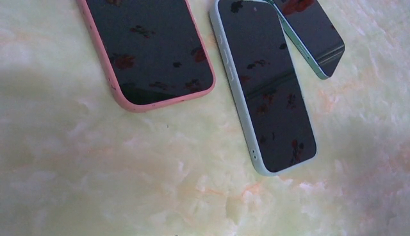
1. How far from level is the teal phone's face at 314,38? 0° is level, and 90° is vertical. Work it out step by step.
Normal (right, down, forward): (0.49, -0.27, -0.83)
Up: (0.50, -0.30, -0.81)
Result: 2°
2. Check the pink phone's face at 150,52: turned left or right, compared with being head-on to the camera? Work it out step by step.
Normal (right, down, forward): (0.49, -0.28, -0.82)
Result: right
